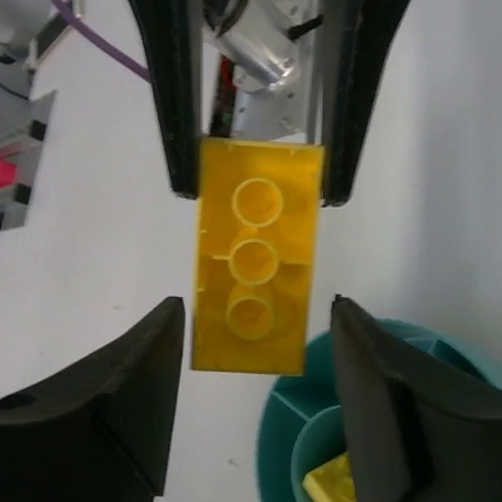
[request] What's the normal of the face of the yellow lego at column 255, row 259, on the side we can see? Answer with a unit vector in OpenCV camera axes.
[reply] [-0.01, 0.25, -0.97]
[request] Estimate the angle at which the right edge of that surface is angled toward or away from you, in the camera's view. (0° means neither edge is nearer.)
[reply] 0 deg
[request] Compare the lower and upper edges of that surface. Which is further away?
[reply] Lower
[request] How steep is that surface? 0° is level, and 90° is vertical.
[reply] 48 deg
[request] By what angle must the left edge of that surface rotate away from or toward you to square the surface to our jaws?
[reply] Turn it away from me by 1 deg
